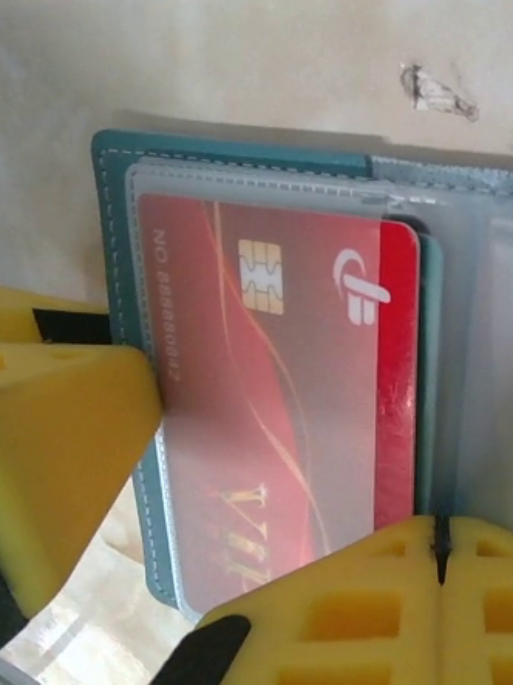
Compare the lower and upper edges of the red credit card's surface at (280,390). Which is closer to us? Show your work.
Normal (right, down, forward): (-0.68, 0.29, -0.68)
Result: The upper edge.
